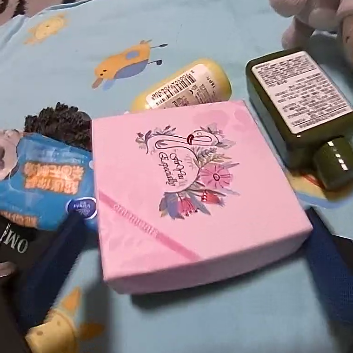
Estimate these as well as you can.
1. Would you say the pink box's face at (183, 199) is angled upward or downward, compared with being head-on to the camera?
Up.
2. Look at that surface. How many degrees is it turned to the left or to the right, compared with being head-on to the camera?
1° right.
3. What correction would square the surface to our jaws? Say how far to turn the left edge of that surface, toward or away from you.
Turn it 2° away from me.
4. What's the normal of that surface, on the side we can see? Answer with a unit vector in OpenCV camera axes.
x=-0.01, y=-0.53, z=-0.84
